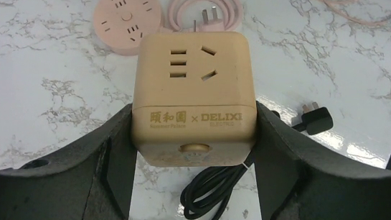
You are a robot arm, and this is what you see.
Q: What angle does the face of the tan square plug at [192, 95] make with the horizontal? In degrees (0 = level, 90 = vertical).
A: 16°
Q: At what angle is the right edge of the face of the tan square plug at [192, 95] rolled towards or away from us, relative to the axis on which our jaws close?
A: Towards by 1°
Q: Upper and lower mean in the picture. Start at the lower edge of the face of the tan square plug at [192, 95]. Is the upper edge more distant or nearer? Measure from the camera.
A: More distant
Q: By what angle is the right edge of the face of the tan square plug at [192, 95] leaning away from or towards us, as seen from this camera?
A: Towards by 3°
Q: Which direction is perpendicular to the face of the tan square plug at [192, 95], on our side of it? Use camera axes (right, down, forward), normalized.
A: x=-0.03, y=-0.39, z=-0.92
